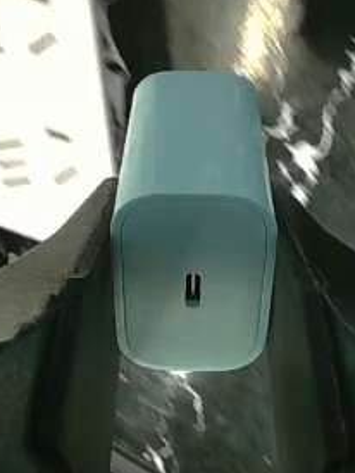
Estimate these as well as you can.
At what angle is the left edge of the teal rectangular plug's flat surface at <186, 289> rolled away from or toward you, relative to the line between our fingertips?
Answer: 0 degrees
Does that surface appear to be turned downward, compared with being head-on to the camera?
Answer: yep
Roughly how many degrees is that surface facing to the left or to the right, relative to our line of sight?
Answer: to the left by 1 degree
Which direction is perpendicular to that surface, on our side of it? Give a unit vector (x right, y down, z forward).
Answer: [-0.02, 0.53, -0.85]
